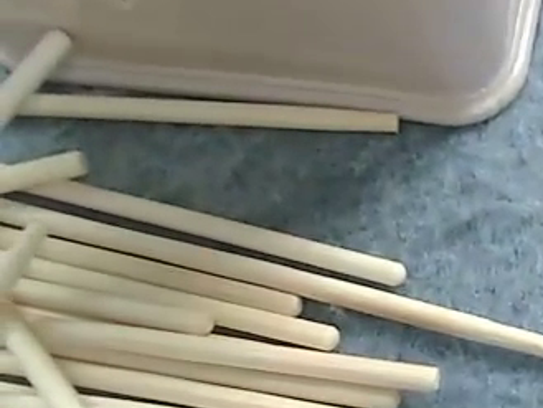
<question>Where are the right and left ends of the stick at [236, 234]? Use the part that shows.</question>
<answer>[405, 276] and [35, 183]</answer>
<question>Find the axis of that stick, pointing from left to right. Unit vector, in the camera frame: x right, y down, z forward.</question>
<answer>x=0.86, y=0.20, z=-0.47</answer>
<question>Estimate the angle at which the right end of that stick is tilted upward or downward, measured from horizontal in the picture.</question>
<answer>14 degrees down</answer>
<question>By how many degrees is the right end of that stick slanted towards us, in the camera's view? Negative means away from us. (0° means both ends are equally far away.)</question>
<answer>31</answer>
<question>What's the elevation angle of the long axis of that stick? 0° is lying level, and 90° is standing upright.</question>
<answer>1 degree</answer>
